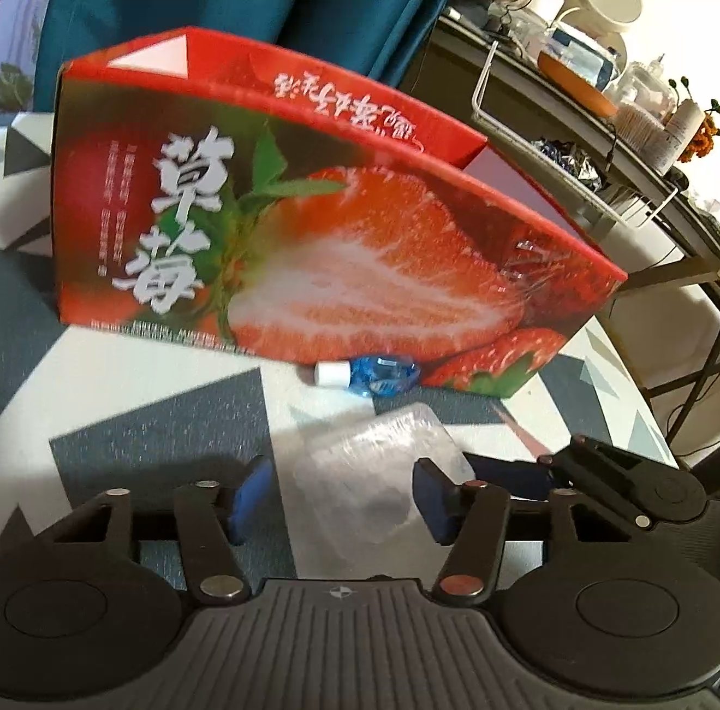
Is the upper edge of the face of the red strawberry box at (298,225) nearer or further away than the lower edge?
nearer
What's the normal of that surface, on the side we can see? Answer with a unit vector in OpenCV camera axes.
x=0.17, y=0.74, z=-0.65
